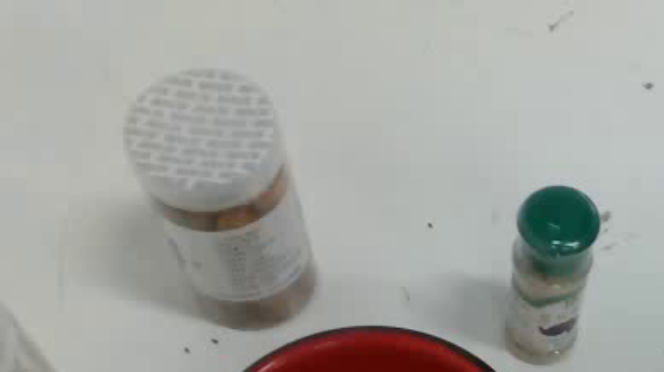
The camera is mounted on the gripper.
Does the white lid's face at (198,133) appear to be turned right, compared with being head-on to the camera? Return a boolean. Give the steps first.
Normal (right, down, forward): x=-0.09, y=-0.58, z=-0.81
Result: false
